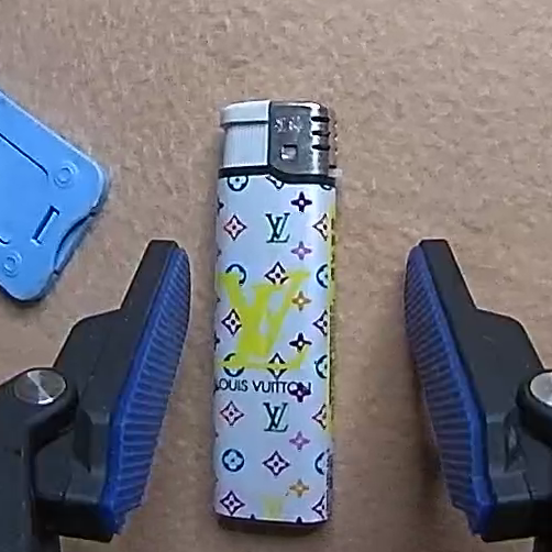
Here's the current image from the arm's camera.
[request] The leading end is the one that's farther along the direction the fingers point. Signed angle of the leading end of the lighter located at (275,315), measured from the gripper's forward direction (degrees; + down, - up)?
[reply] -58
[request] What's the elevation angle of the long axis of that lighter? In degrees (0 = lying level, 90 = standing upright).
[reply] 3°
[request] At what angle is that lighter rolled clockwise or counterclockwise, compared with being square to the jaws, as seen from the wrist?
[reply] 0°
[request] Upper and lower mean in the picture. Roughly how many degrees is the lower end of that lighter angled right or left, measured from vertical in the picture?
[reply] 0°
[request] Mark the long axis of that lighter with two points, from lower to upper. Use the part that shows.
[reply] (276,528) and (275,100)
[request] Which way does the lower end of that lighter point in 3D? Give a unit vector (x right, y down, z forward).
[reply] x=0.00, y=1.00, z=-0.01
